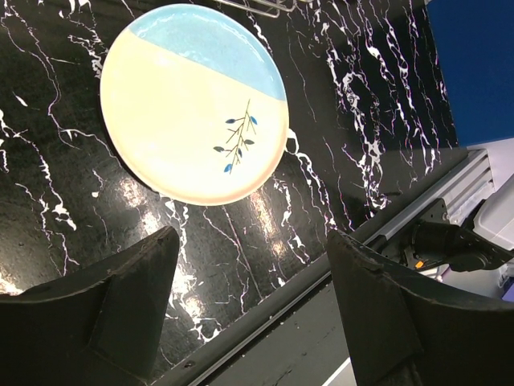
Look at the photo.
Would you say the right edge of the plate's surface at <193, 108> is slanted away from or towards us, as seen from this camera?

Away from us

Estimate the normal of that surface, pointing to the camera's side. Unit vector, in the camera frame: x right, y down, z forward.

(0.52, -0.01, -0.86)

